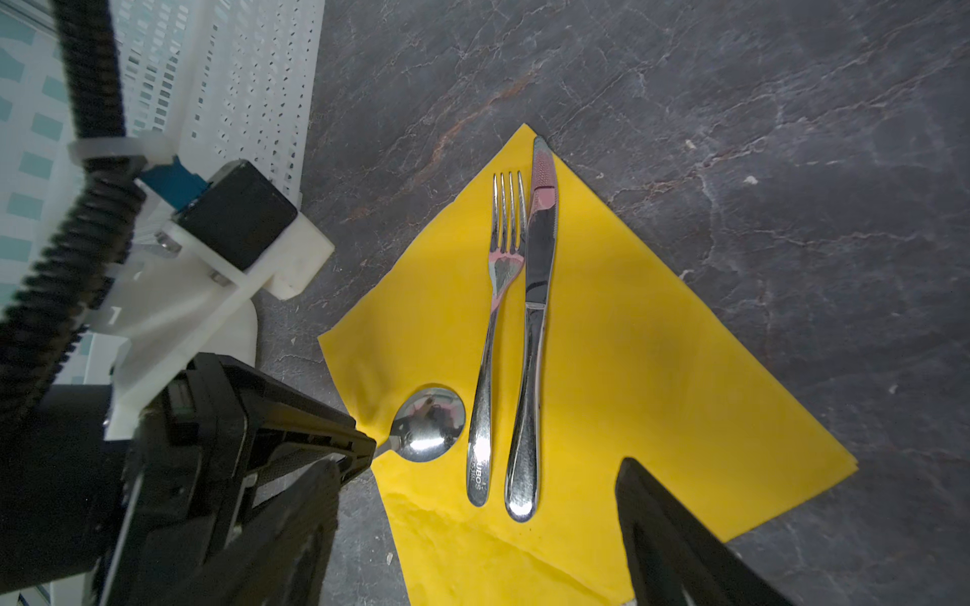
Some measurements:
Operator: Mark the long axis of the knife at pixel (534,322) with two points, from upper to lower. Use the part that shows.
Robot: (548,137) and (519,522)
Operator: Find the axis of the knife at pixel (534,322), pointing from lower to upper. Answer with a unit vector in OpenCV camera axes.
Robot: x=0.10, y=-0.99, z=0.12
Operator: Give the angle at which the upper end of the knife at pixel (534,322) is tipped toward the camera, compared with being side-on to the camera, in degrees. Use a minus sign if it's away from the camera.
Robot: -6
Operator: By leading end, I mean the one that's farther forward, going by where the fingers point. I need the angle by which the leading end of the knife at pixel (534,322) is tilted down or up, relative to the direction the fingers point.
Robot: Up by 54 degrees.
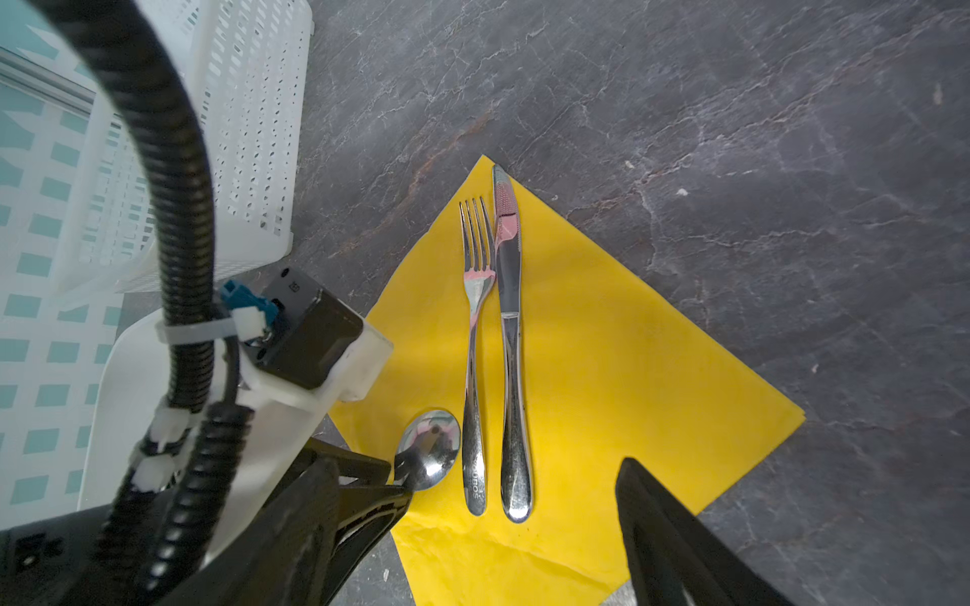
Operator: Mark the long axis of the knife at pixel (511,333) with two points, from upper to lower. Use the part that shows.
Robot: (504,164) and (518,522)
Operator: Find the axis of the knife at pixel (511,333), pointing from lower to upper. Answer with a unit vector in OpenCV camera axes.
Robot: x=-0.02, y=-0.98, z=0.20
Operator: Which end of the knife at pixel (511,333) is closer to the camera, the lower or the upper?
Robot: Lower.
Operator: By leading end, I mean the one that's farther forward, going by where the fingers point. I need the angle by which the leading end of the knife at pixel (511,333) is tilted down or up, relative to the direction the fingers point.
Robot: Up by 50 degrees.
